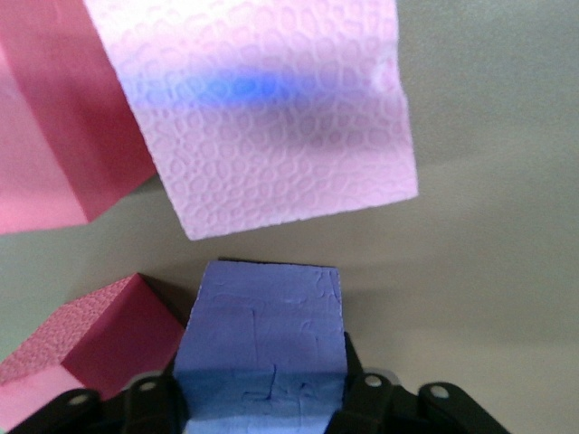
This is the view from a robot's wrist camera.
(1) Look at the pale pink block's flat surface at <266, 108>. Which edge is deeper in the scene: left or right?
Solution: left
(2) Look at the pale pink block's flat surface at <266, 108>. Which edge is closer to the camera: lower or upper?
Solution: upper
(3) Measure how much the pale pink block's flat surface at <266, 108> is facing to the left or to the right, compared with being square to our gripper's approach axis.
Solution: left by 8 degrees
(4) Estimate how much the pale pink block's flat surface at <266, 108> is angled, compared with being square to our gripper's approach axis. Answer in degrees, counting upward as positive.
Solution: -22
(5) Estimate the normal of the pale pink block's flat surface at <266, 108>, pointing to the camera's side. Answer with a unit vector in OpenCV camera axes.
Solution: [-0.12, 0.47, -0.87]
